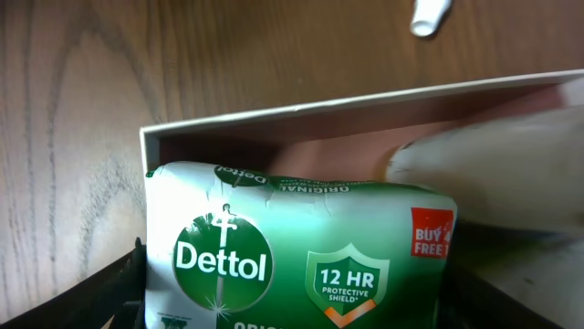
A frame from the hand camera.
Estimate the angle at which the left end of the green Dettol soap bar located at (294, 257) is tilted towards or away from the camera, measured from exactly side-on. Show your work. Ends: left (131, 250); right (461, 262)
Axis, right to left (right, down, forward): [-1.00, -0.02, 0.04]
Result: 2 deg away
